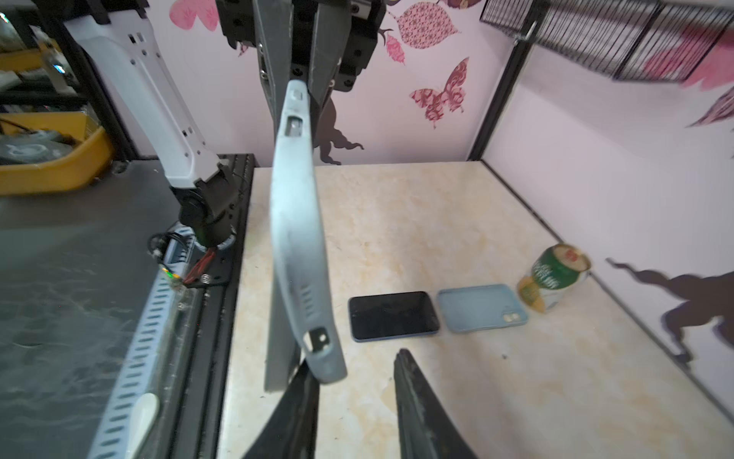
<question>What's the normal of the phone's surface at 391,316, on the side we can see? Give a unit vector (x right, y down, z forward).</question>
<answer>x=0.09, y=-0.72, z=-0.69</answer>
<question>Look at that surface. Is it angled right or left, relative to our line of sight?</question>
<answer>right</answer>
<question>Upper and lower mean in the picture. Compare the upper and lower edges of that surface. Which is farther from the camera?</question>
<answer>upper</answer>
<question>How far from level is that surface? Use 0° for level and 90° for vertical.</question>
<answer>2°</answer>
